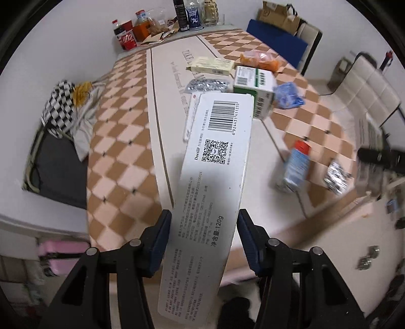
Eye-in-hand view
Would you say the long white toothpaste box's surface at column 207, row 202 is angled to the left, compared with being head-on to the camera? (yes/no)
Yes
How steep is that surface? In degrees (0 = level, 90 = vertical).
9°
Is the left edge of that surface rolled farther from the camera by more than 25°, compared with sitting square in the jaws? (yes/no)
No
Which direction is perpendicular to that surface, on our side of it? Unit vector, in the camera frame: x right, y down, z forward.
(-0.25, -0.32, -0.91)
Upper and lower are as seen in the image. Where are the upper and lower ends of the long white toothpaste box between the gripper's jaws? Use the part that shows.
column 228, row 90 and column 181, row 324
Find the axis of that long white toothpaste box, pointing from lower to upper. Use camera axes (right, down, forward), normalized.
(0.19, -0.94, 0.26)
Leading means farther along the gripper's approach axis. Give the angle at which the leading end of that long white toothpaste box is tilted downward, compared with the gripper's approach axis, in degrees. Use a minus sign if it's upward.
-62
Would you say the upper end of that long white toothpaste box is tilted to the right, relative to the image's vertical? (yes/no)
Yes
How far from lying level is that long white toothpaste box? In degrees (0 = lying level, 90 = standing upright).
6°
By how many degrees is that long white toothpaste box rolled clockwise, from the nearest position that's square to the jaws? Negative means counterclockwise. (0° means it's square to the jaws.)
12
